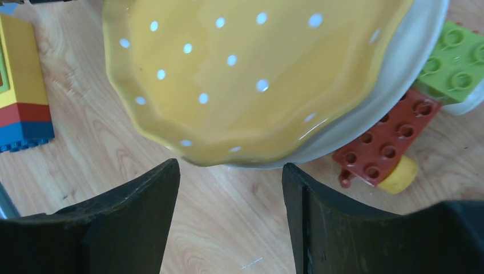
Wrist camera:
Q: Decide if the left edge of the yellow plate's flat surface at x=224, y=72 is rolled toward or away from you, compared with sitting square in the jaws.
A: away
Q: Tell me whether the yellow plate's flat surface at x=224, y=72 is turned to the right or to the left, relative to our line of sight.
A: left
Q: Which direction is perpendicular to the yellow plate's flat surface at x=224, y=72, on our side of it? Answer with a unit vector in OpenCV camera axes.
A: x=-0.35, y=0.09, z=-0.93
